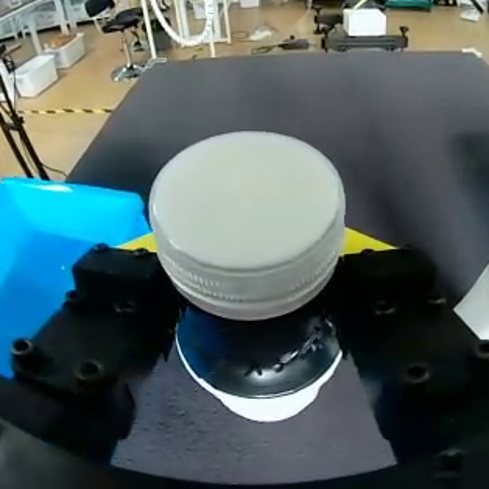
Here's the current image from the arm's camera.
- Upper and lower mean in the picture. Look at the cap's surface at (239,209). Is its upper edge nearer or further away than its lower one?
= further away
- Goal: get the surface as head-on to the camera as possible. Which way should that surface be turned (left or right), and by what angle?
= turn it right by 6 degrees
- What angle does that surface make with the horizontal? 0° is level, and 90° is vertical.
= 11 degrees
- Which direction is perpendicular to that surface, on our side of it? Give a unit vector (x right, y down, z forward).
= x=-0.07, y=-0.39, z=-0.92
